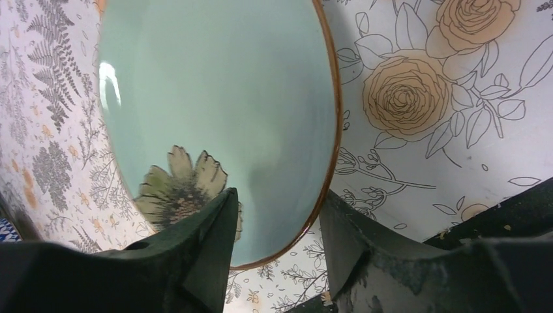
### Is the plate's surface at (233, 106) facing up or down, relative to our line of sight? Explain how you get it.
Normal (right, down, forward): (-0.48, 0.26, -0.84)
Result: down

